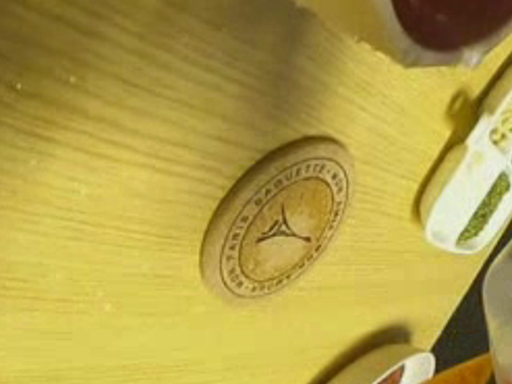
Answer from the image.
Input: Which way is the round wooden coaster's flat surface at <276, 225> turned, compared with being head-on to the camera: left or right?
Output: right
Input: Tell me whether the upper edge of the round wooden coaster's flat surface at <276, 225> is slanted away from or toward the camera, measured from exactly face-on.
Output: toward the camera
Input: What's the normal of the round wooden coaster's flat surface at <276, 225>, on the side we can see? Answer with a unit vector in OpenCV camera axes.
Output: (0.68, 0.41, -0.61)
